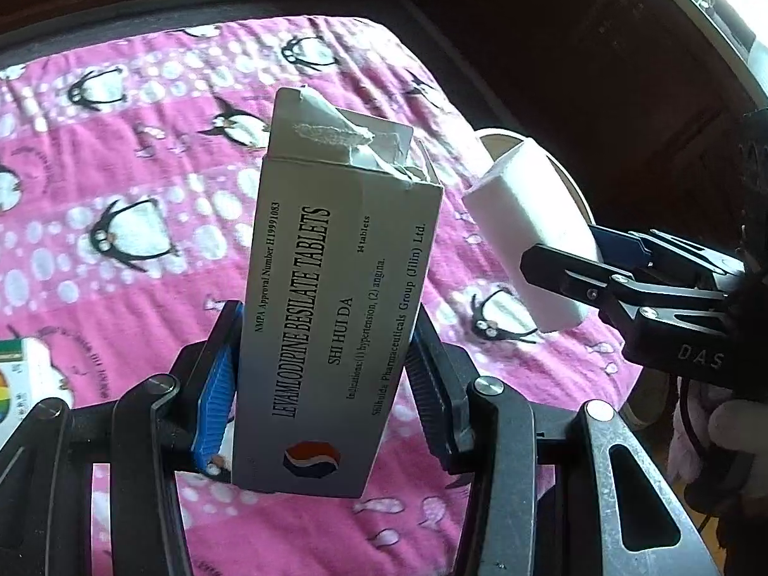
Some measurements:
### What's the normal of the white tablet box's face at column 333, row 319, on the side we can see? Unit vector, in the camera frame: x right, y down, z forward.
[0.15, 0.34, -0.93]

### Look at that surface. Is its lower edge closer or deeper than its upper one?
Deeper

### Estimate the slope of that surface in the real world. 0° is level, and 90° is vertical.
40°

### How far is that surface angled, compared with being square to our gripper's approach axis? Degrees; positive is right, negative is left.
0

